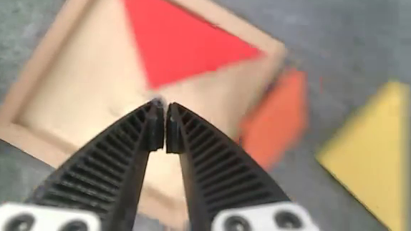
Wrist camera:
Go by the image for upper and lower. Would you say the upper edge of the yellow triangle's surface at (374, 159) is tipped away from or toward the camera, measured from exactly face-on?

Toward the camera

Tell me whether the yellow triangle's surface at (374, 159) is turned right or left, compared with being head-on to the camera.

Right

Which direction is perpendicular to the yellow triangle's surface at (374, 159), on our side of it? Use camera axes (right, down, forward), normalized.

(0.17, 0.11, -0.98)

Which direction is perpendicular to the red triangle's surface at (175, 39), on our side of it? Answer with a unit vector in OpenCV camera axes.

(0.12, 0.15, -0.98)

